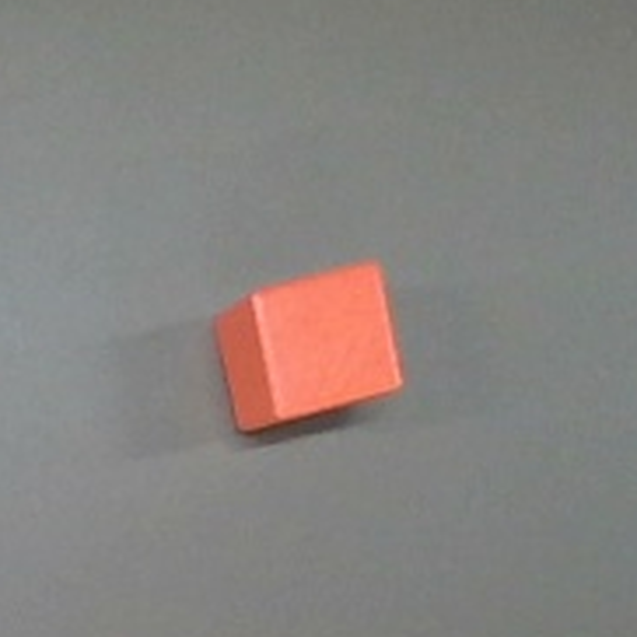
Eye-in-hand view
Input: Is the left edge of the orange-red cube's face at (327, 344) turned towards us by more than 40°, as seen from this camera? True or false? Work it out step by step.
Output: Normal (right, down, forward): [0.30, -0.12, -0.95]
Result: false
